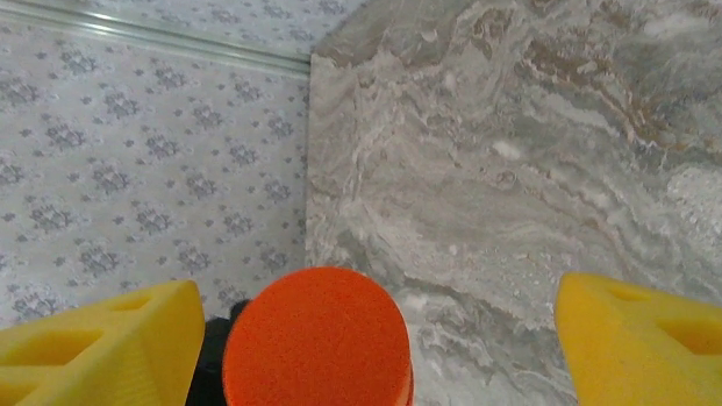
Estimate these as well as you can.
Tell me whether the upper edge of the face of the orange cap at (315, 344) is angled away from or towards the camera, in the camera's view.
Away from the camera
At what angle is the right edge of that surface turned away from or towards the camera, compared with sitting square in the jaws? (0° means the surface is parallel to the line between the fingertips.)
Away from the camera by 1 degree
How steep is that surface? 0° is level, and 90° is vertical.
62 degrees
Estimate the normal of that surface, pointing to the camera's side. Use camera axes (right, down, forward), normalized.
x=-0.02, y=-0.54, z=-0.84
